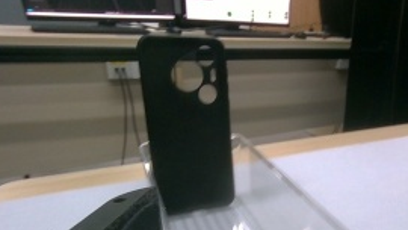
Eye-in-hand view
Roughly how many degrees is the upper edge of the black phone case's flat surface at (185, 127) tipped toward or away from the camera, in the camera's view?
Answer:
toward the camera by 10°
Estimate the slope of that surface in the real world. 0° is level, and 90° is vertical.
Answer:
83°
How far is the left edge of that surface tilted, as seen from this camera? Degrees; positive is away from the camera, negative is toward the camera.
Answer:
-8
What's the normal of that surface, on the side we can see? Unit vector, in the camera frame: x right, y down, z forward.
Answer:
x=0.20, y=0.14, z=-0.97
